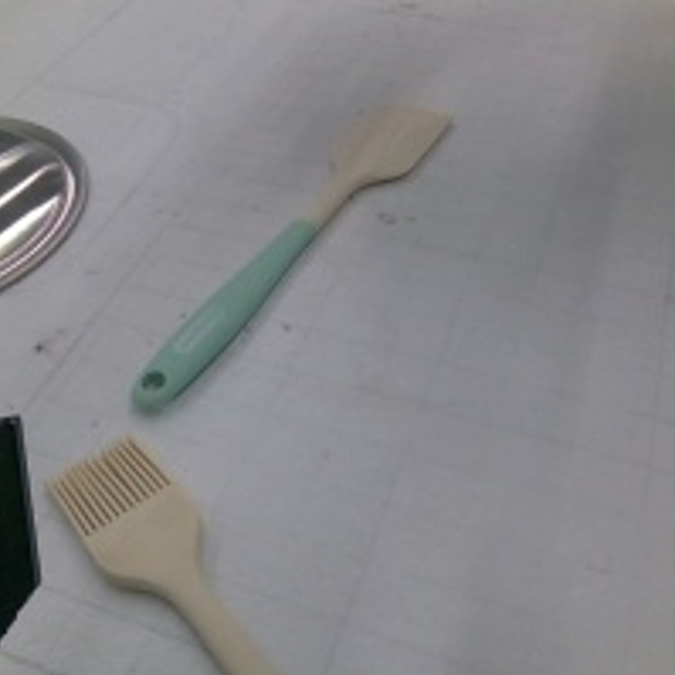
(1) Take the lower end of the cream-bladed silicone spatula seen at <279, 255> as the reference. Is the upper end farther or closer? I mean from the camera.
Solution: farther
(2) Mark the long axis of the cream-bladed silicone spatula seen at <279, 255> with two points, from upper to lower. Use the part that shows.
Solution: <429, 95> and <139, 406>
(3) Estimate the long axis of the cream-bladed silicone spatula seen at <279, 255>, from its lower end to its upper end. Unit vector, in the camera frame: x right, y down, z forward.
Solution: (0.48, -0.62, 0.63)
